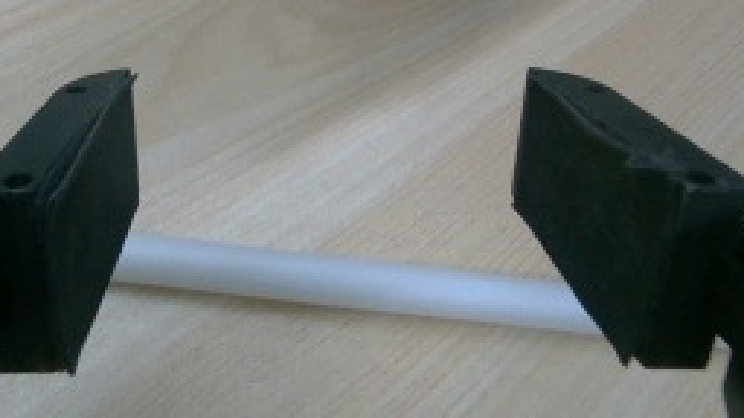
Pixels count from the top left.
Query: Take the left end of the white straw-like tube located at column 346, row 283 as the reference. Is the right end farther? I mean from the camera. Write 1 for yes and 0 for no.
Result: 1
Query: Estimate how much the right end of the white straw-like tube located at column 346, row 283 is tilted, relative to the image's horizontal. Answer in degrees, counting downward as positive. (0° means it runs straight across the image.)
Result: 7
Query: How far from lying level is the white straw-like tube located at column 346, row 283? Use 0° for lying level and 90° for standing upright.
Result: 2°
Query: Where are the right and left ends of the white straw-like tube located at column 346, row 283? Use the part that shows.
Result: column 596, row 313 and column 118, row 255
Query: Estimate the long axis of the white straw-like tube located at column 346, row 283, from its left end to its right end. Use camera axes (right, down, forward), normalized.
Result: x=0.97, y=0.11, z=0.23
